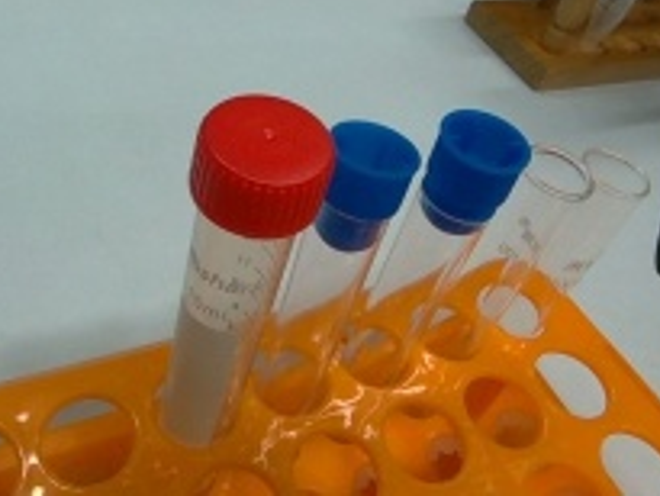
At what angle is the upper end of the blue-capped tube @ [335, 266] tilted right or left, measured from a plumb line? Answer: Left by 1 degree
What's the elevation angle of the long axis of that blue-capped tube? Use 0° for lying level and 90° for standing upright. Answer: 89 degrees
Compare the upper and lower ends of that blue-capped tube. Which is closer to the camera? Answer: Upper
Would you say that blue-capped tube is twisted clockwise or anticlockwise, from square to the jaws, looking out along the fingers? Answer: Clockwise
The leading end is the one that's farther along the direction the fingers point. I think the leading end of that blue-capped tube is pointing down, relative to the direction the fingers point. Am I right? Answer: Yep
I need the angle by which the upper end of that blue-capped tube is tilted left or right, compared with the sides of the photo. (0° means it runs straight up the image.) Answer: Right by 21 degrees
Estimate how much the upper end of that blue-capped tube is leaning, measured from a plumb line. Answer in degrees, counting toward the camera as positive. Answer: 1
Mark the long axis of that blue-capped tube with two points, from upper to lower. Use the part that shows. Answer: [387, 128] and [279, 412]
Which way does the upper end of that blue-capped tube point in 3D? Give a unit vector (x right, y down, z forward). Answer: x=0.24, y=-0.63, z=-0.74
